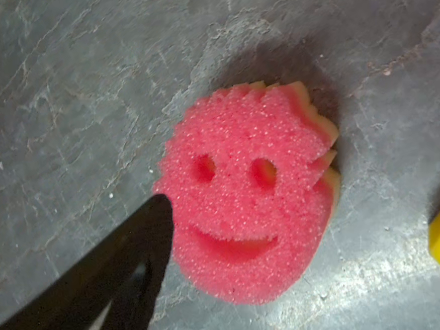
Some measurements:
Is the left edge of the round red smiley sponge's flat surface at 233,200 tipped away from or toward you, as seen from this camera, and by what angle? 32° away from me
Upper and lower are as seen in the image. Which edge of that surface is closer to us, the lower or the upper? the upper edge
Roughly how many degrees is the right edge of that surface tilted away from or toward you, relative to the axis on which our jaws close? 16° toward me
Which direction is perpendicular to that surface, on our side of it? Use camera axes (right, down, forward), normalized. (-0.54, 0.26, -0.80)
